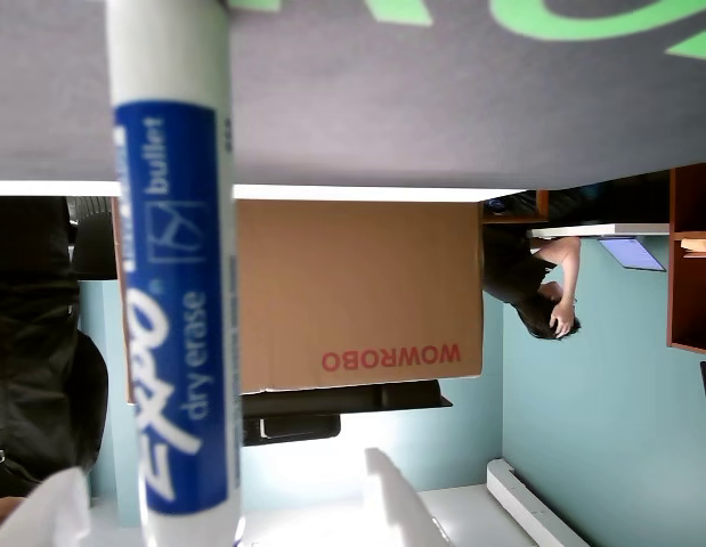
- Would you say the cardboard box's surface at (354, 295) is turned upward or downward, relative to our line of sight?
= down
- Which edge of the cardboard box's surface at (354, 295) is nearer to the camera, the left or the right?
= left
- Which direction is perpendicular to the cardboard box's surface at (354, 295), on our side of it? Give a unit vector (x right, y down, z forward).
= (0.20, 0.11, -0.97)
